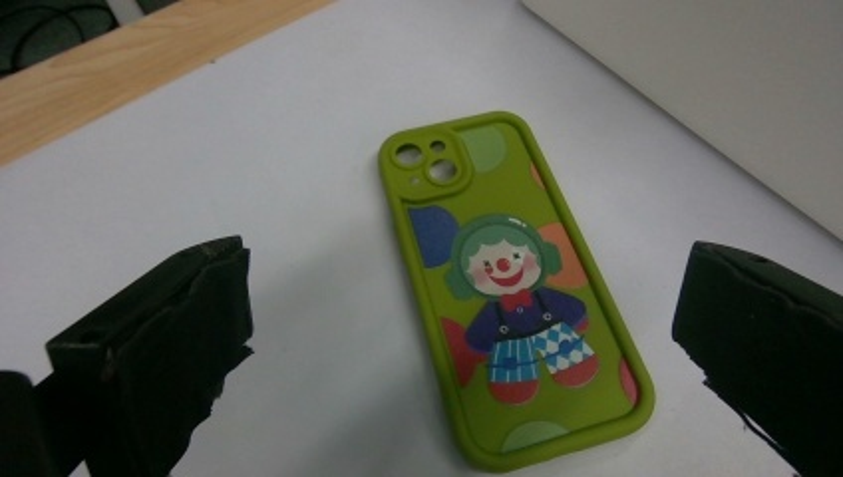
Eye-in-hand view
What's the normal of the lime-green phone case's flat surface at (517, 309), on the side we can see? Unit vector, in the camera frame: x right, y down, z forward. x=-0.01, y=-0.43, z=-0.90
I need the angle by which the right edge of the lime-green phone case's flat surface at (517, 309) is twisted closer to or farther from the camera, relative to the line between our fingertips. Closer to the camera by 1°.
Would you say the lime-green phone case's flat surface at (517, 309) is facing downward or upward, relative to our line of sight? Upward.
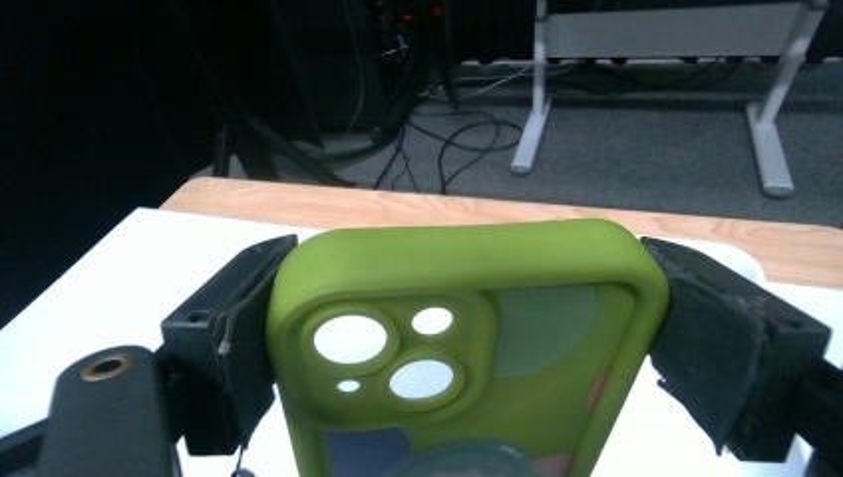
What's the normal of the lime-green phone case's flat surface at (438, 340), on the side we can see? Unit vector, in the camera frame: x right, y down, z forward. x=0.12, y=0.50, z=-0.86
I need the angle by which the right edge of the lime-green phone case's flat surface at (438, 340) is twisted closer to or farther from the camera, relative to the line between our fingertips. Farther from the camera by 7°.
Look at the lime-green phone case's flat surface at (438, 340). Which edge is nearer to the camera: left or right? The left edge.
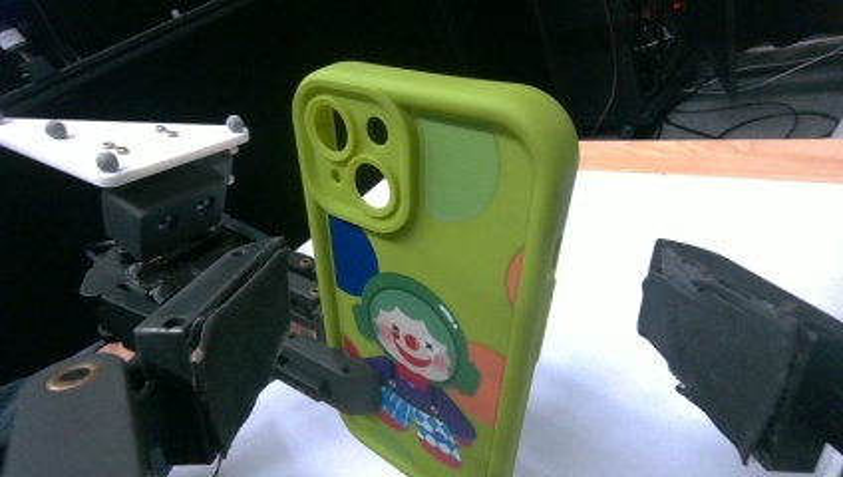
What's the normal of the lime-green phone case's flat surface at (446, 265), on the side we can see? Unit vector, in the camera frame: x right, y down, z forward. x=-0.58, y=0.41, z=-0.70
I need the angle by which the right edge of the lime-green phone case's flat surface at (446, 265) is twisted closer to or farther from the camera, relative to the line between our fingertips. Closer to the camera by 36°.
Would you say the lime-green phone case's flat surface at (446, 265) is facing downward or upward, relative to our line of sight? Downward.
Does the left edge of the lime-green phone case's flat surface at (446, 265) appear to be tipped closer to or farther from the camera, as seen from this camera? Farther from the camera.
